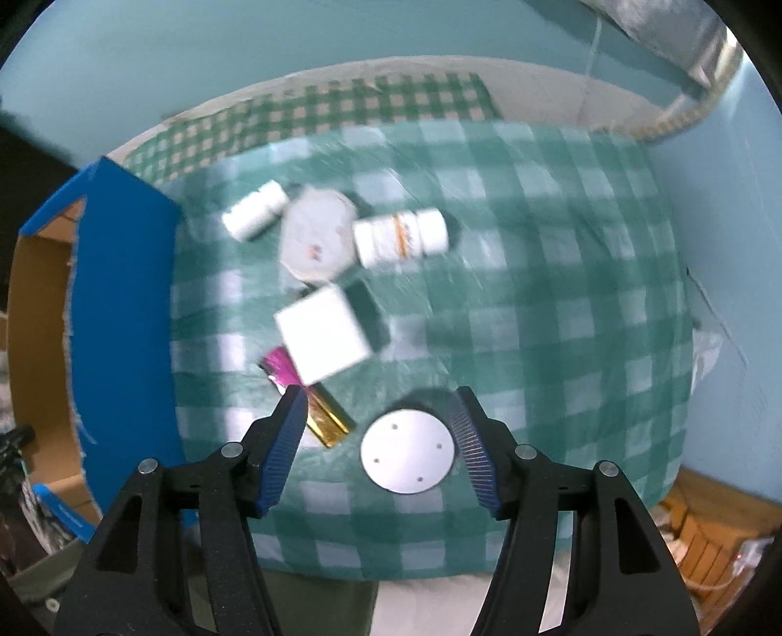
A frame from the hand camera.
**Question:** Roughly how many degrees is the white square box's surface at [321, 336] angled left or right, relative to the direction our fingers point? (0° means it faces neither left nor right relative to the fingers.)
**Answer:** left by 7°

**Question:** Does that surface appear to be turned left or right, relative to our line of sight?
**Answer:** left

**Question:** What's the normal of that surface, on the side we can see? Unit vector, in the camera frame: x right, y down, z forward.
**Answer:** [-0.07, -0.11, -0.99]

